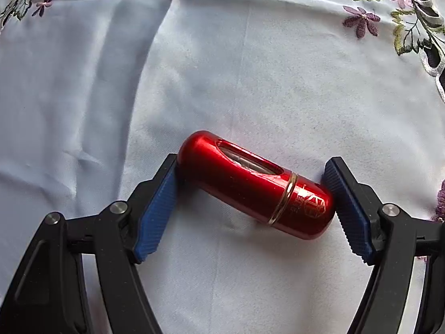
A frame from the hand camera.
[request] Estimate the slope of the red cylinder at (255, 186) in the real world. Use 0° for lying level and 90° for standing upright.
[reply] 3°
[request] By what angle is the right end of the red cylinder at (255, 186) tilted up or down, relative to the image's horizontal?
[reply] down by 27°
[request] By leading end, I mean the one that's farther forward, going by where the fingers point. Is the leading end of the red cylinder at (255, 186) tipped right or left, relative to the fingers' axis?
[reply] left
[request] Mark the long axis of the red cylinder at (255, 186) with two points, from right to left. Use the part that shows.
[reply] (330, 221) and (182, 145)
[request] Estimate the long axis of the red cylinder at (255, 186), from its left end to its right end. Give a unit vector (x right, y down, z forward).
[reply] x=0.86, y=0.48, z=-0.16
